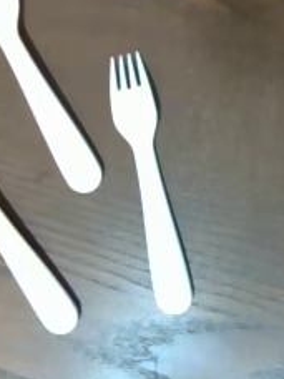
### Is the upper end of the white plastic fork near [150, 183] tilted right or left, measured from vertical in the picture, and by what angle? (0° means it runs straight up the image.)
Left by 12°

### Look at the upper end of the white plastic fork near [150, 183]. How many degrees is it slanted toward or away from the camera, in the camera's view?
Toward the camera by 3°

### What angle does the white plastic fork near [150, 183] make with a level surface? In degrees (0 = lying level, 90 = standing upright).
2°

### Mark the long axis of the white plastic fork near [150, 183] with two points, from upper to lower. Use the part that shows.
[123, 54] and [177, 314]

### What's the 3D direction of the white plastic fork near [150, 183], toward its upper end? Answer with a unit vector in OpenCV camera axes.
x=-0.21, y=-0.98, z=-0.06

